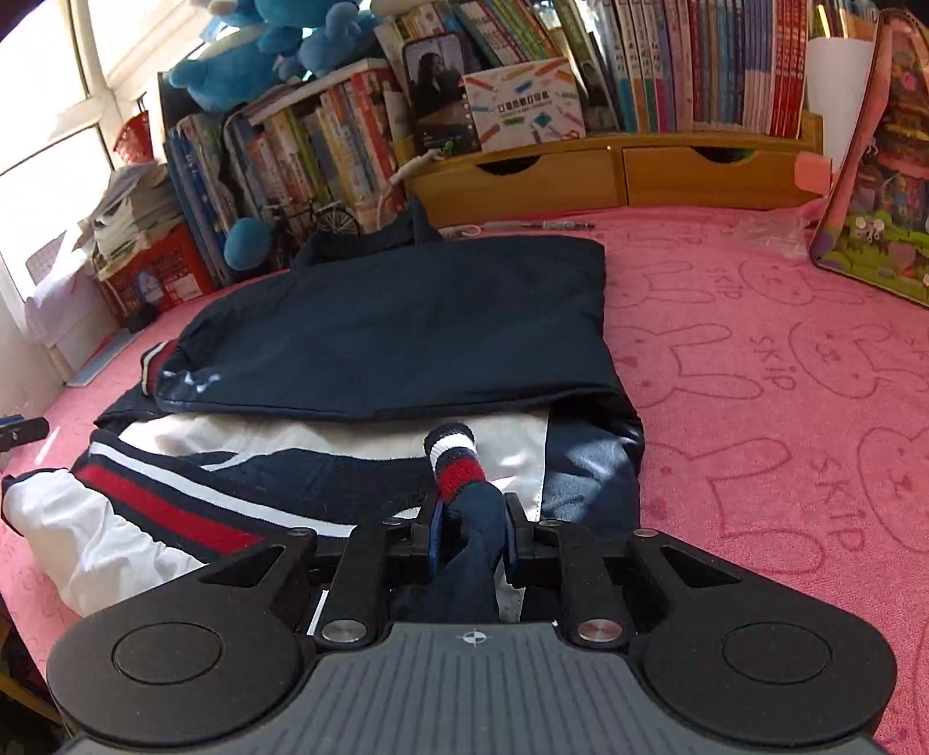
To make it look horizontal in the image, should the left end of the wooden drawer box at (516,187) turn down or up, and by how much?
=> Turn it 6° up.
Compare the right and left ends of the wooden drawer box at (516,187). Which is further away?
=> The left end.
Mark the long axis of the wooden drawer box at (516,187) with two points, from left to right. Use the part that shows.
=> (410,203) and (622,179)
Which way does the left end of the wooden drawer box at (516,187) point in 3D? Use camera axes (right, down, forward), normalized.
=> (-0.95, 0.03, 0.31)
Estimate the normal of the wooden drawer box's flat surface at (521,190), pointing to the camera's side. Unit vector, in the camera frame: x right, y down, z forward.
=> (-0.24, 0.59, -0.78)
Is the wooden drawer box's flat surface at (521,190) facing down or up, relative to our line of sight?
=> Down.
